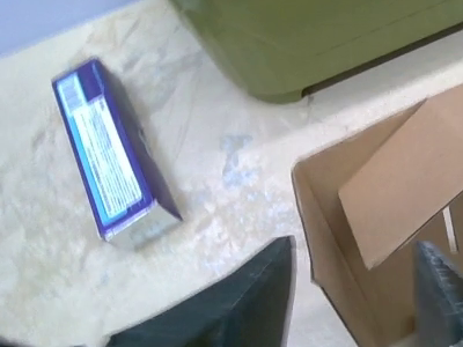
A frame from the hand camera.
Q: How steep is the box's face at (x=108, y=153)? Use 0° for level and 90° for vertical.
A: 1°
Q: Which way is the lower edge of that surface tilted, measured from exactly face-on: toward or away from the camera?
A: toward
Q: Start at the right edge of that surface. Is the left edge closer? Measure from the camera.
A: nope
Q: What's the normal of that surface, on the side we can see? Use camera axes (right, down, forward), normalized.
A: [-0.40, -0.43, -0.81]
